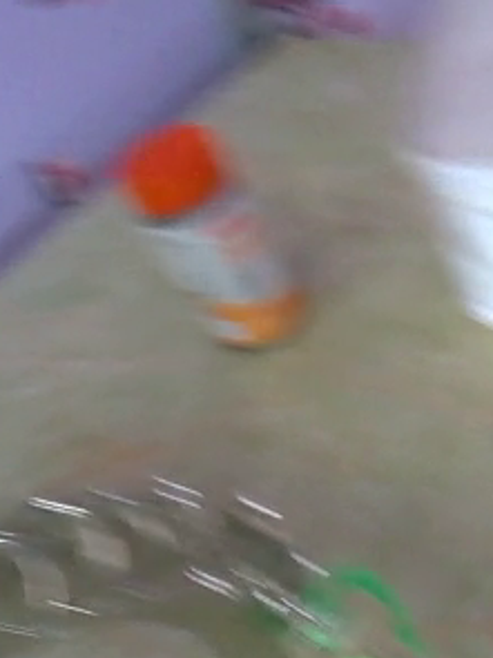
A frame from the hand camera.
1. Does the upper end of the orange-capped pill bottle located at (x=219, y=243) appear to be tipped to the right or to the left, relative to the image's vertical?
To the left
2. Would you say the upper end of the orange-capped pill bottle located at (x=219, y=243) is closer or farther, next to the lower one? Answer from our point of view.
Closer
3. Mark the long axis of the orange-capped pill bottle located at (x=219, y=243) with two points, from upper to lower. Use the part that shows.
(x=151, y=133) and (x=280, y=342)
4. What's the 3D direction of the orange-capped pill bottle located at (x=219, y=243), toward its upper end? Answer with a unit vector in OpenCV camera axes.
(-0.46, -0.73, -0.50)
